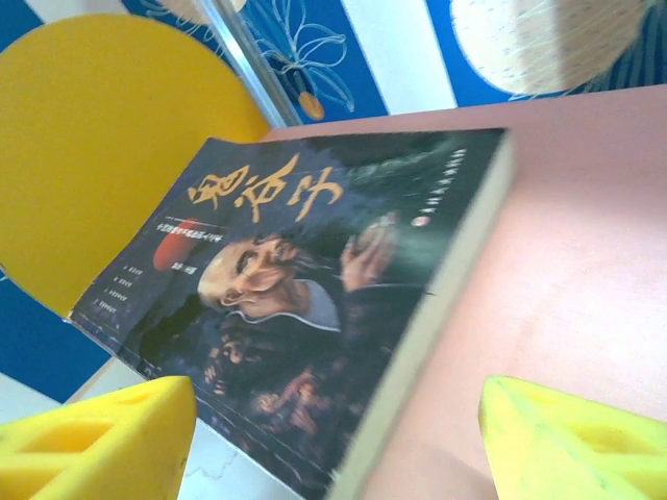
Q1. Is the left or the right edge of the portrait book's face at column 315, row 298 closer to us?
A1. Right

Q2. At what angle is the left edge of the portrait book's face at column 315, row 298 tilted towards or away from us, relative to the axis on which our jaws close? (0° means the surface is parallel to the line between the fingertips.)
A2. Away by 27°

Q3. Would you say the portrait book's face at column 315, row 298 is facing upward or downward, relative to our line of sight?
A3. Up

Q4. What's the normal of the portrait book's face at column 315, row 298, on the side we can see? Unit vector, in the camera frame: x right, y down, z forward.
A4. x=-0.45, y=-0.63, z=-0.63

